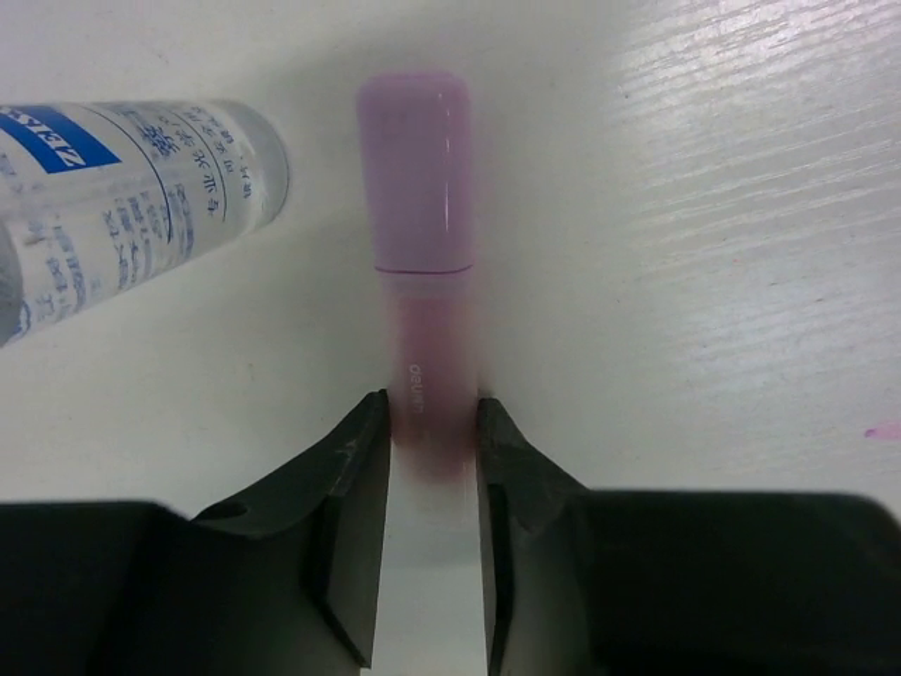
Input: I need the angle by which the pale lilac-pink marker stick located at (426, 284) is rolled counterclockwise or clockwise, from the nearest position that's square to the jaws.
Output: Counterclockwise by 3°
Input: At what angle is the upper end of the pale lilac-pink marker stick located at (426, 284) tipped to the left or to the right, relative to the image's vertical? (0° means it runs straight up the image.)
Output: To the left by 4°
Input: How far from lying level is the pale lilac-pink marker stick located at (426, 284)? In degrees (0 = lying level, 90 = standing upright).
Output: 0°
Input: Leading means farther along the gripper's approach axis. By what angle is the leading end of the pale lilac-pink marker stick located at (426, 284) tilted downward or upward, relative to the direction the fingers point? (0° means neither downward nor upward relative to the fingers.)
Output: Upward by 64°
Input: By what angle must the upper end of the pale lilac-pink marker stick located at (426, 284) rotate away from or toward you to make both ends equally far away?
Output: Turn it away from me by 20°
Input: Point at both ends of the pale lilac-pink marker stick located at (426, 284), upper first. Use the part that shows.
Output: (411, 74) and (440, 480)
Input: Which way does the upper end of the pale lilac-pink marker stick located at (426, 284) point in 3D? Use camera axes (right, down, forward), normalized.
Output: x=-0.05, y=-0.92, z=-0.40
